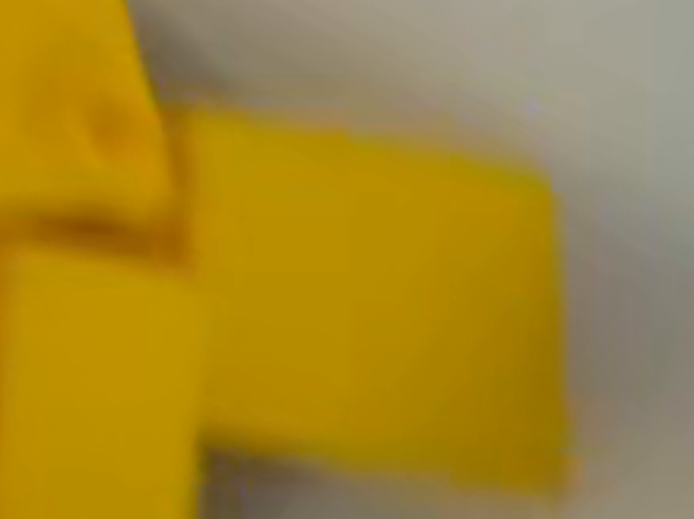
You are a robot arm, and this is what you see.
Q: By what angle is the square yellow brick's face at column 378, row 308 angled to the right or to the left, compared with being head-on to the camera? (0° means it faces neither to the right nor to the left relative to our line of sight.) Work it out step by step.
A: Normal (right, down, forward): (0.65, 0.01, -0.76)
Result: right by 41 degrees
